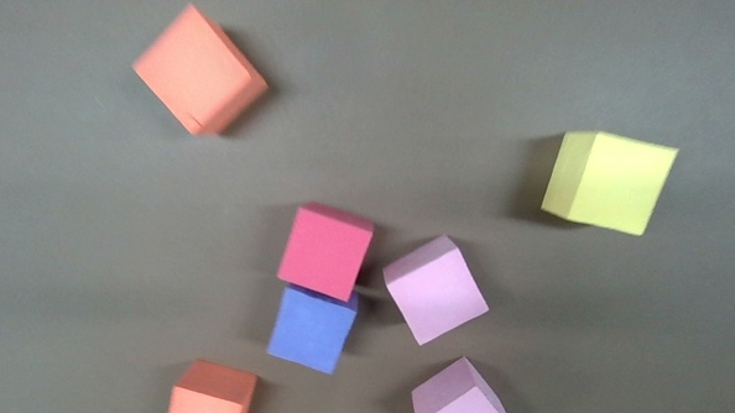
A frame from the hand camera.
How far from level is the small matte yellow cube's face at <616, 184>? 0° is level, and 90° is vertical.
1 deg.

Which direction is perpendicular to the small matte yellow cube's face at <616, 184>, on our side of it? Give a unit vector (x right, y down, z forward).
(-0.01, 0.13, -0.99)

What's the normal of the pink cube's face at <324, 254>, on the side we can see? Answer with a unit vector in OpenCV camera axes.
(0.02, 0.10, -0.99)

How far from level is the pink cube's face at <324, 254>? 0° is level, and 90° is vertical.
1 deg.

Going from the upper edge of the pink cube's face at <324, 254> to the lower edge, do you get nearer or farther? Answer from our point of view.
Farther.

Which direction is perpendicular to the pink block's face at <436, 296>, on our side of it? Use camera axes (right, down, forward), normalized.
(0.02, 0.11, -0.99)

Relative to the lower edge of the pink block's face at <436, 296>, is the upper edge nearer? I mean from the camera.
Yes.

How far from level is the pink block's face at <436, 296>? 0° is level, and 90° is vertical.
1 deg.

